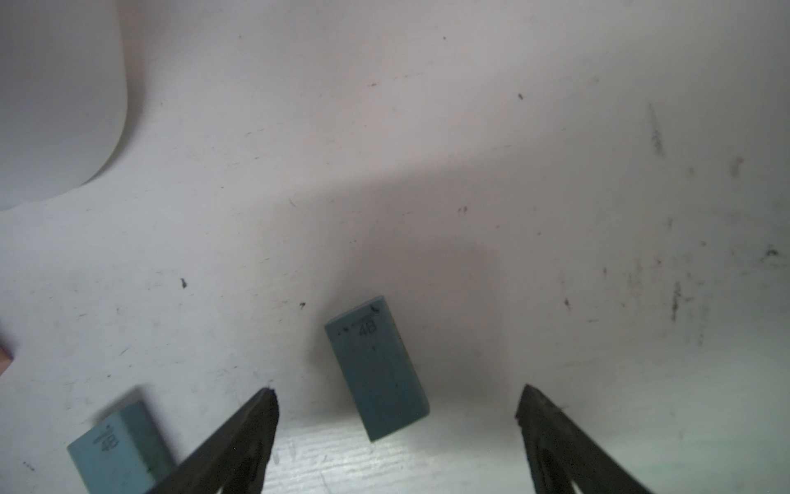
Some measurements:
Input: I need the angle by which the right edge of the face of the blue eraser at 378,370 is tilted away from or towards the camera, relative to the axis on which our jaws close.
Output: Towards by 3°.
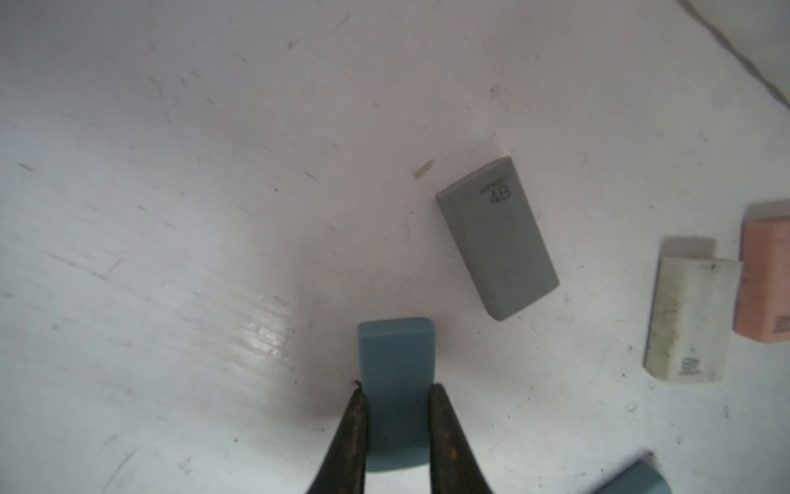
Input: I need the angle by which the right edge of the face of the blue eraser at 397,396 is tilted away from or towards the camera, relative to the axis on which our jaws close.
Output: Away by 6°.
